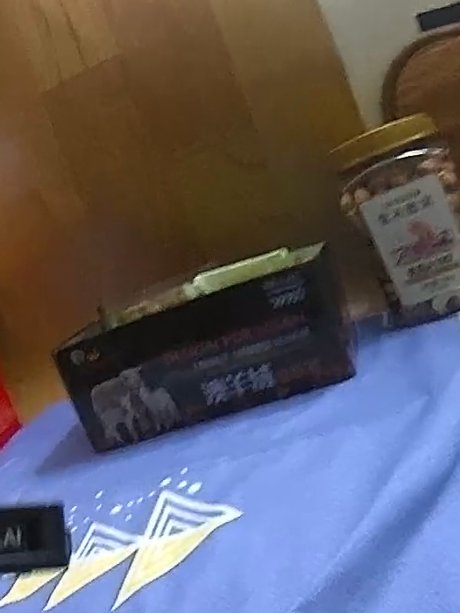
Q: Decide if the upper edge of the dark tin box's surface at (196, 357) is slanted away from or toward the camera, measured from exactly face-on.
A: toward
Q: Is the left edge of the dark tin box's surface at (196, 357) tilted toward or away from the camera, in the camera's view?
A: away
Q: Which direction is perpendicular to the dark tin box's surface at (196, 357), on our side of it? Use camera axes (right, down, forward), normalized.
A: (-0.20, 0.19, -0.96)
